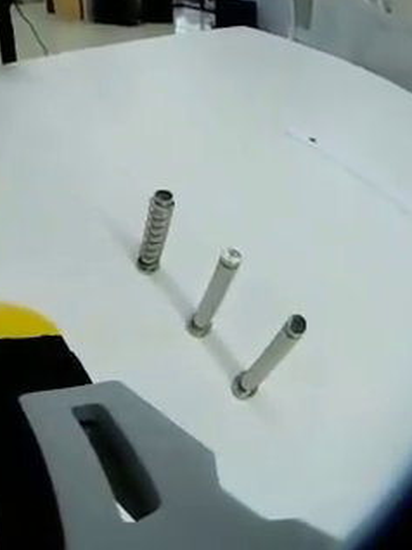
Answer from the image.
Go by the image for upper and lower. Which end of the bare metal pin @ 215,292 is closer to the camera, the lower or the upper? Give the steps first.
Ends: lower 193,335; upper 234,249
Axis, upper to lower (right, down, forward): (-0.26, 0.65, 0.71)
Result: upper
